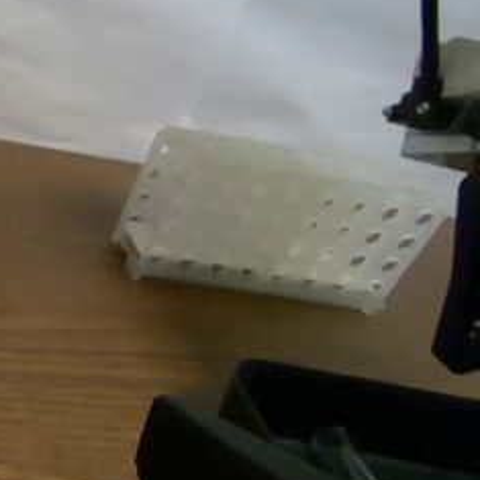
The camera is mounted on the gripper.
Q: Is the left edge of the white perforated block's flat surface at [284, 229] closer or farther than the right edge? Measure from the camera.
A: closer
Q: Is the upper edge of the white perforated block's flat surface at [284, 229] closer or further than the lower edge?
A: closer
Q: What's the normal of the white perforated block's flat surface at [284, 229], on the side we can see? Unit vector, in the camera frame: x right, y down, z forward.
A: (0.40, 0.51, -0.76)
